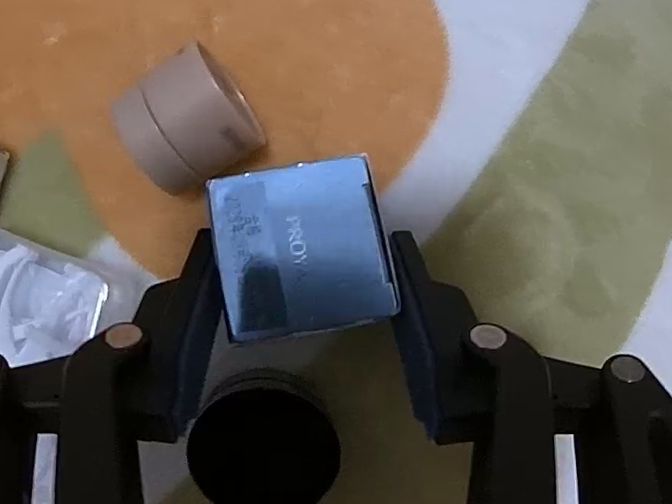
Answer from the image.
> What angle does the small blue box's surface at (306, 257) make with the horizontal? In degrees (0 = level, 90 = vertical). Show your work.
Normal (right, down, forward): (0.05, -0.09, -1.00)
Up: (0.12, -0.12, -0.99)
Result: 5°.
